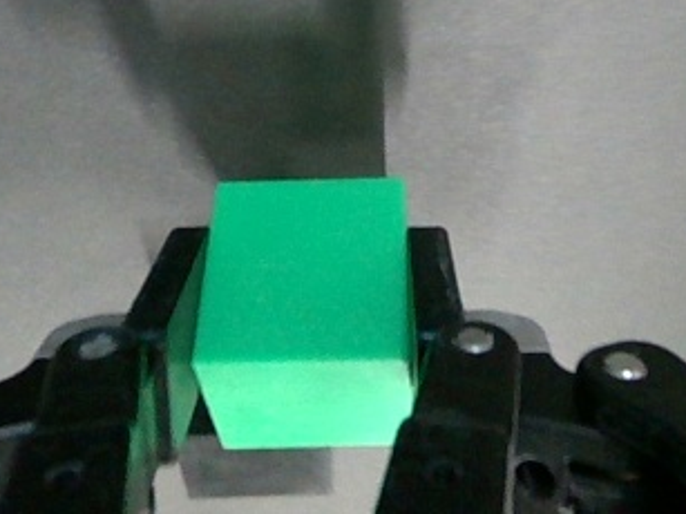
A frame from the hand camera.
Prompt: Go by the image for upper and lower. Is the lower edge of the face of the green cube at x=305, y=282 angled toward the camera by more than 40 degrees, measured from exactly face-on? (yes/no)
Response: no

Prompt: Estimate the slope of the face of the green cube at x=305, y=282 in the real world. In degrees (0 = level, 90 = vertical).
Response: 88 degrees

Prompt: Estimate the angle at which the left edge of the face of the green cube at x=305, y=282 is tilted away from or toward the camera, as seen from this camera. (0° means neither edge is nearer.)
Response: 5 degrees away from the camera

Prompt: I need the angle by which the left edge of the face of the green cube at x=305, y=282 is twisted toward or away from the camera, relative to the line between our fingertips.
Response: 0 degrees

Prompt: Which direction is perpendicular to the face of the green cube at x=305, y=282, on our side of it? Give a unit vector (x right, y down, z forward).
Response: (-0.04, -0.52, -0.85)

